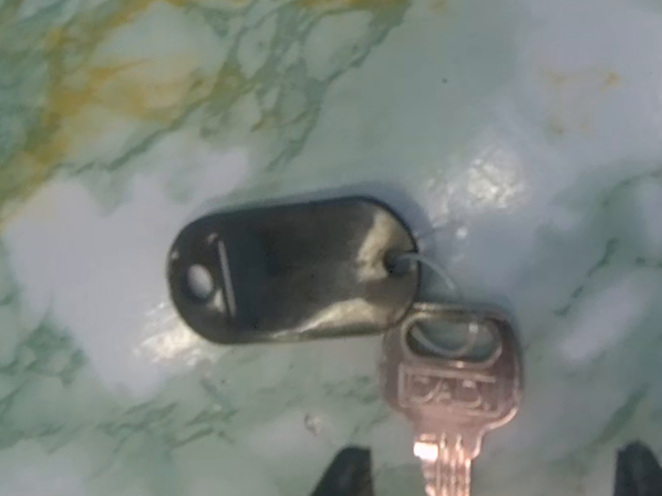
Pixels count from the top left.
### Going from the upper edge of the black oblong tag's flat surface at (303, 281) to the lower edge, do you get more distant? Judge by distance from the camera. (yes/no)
Yes

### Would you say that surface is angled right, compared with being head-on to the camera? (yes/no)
No

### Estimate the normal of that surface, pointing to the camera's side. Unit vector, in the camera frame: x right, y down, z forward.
x=-0.38, y=0.40, z=-0.83

